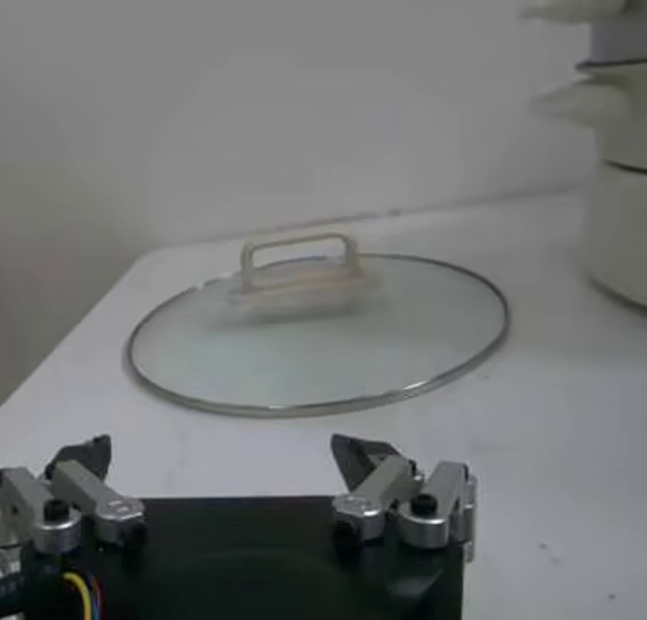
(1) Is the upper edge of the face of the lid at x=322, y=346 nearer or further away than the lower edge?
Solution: Further away.
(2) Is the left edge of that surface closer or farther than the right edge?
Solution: Farther.
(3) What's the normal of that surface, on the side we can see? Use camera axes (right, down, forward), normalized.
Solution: (-0.11, -0.92, -0.38)
